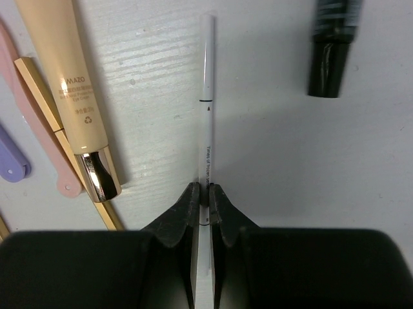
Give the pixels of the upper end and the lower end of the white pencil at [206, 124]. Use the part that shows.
[209, 14] and [204, 225]
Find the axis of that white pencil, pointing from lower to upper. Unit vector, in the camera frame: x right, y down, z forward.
x=0.02, y=-0.95, z=-0.30
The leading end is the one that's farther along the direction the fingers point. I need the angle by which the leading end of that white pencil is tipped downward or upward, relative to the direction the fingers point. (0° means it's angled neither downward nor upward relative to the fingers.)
up by 58°
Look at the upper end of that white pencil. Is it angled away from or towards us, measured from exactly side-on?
towards
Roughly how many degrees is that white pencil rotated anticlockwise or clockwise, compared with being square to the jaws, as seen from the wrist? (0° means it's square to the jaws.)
clockwise by 2°
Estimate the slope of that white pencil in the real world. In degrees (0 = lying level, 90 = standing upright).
1°
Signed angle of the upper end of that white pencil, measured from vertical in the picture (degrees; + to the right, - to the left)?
1
